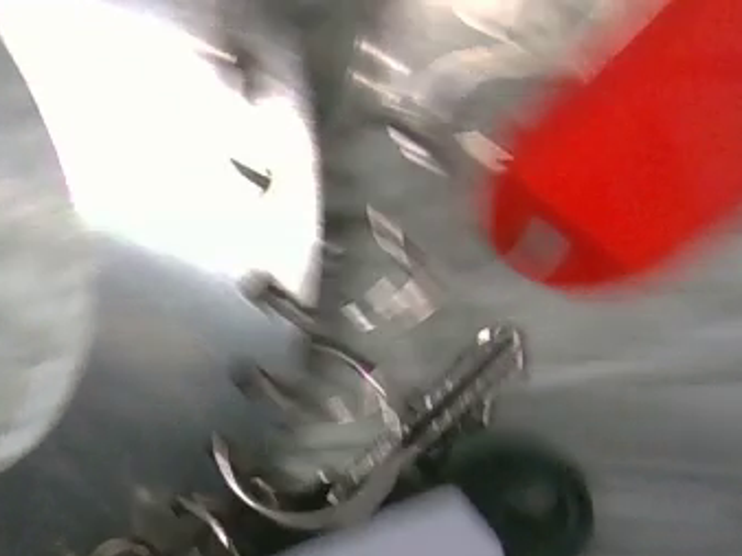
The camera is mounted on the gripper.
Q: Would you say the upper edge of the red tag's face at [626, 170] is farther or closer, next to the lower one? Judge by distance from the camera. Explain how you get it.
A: Normal (right, down, forward): [-0.19, 0.28, -0.94]
Result: closer
